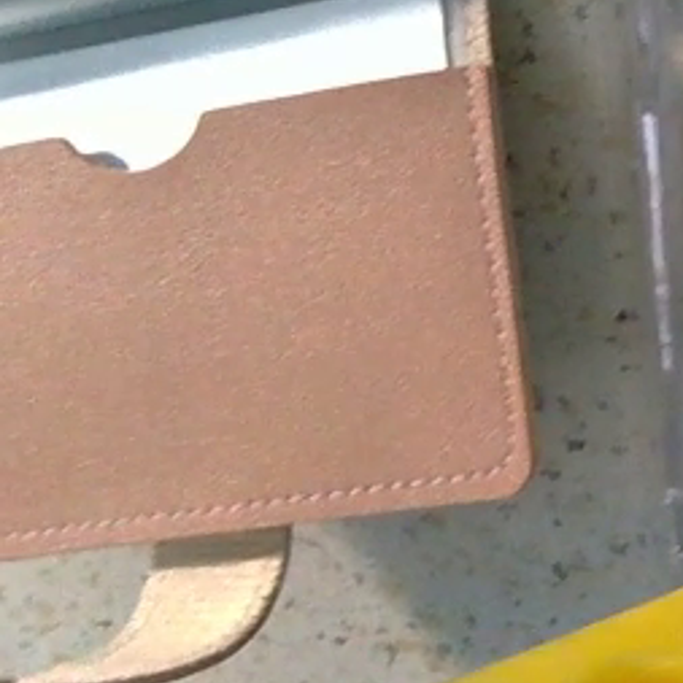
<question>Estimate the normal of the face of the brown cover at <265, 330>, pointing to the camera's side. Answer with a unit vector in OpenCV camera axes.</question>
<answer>[-0.55, 0.07, -0.83]</answer>
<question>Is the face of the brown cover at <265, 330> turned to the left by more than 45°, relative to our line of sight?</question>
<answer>nope</answer>
